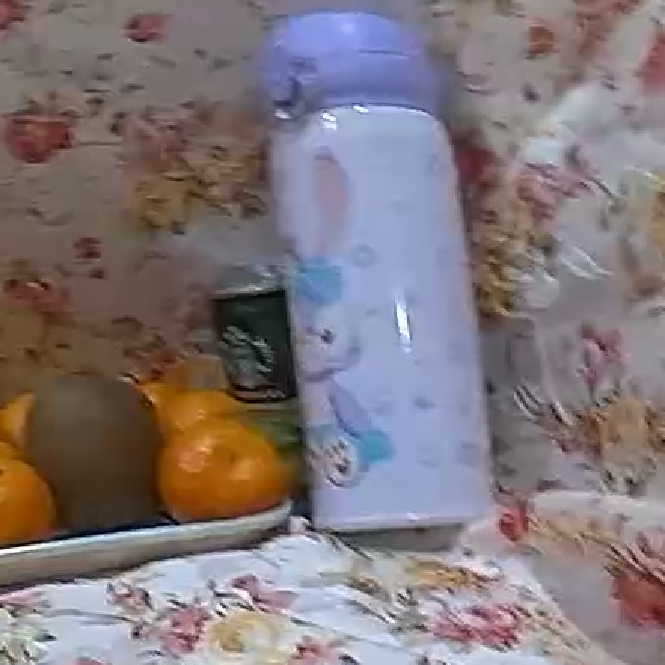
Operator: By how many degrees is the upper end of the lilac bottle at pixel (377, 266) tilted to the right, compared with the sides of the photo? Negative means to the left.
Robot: -6
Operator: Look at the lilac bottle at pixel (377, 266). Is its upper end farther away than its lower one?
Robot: Yes
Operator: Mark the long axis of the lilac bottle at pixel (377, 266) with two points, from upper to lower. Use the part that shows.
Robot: (346, 11) and (399, 528)
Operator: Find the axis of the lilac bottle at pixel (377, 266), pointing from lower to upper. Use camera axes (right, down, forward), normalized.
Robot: [-0.07, -0.99, 0.15]
